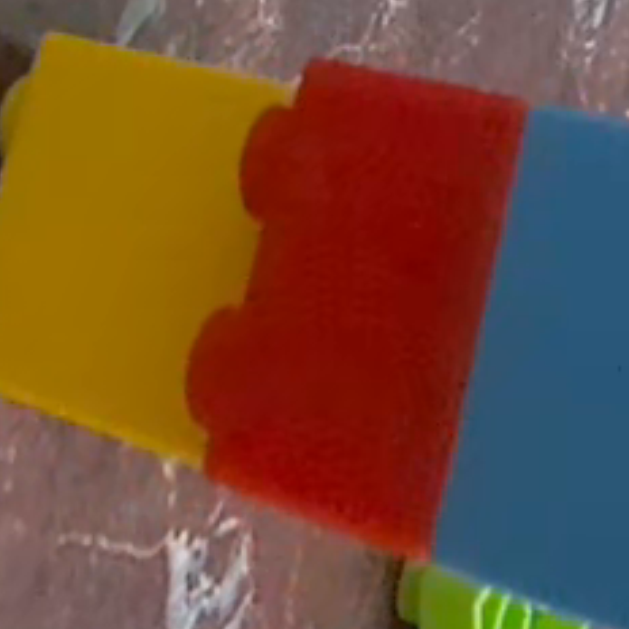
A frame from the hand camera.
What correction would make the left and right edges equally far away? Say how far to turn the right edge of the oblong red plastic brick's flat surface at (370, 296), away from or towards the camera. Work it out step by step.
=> Normal (right, down, forward): [-0.52, -0.20, -0.83]
Result: turn it 30 deg away from the camera
